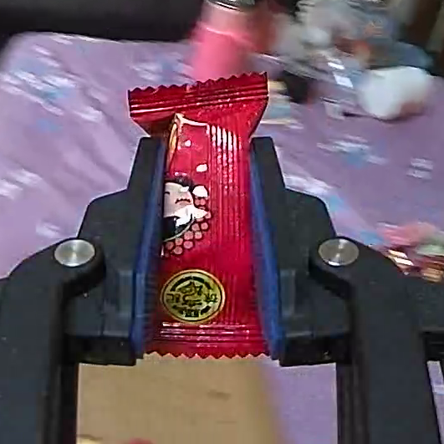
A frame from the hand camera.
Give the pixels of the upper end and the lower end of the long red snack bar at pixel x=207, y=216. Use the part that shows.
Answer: x=210, y=74 and x=204, y=356
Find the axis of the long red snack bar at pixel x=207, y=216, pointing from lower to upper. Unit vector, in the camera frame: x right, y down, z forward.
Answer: (0.00, -0.92, 0.38)
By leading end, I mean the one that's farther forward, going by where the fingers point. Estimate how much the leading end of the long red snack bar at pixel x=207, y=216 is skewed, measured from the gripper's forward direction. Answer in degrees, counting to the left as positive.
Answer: -2
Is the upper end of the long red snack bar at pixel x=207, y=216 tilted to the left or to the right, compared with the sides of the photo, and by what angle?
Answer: 1° to the right.
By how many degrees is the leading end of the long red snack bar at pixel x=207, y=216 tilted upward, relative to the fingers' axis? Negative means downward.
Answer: 30
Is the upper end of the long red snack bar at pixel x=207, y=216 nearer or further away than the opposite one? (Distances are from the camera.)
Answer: Further away.
